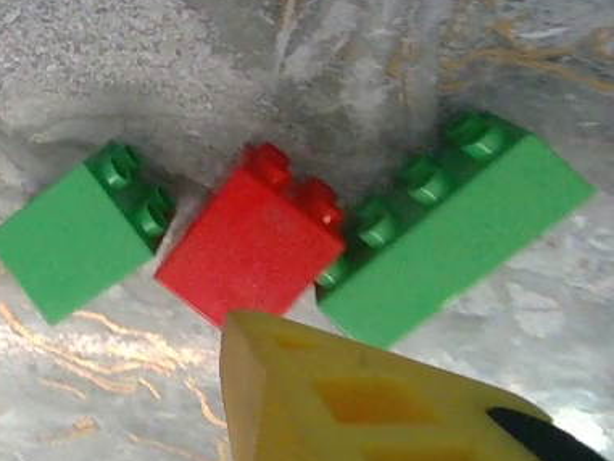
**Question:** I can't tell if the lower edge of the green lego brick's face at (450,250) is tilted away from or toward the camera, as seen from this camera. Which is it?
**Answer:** away

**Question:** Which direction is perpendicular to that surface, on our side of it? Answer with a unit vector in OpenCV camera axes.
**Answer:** (0.04, 0.33, -0.94)

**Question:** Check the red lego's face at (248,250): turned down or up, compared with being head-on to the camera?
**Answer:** down

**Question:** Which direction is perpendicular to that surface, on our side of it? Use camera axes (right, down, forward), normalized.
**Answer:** (0.02, 0.33, -0.95)

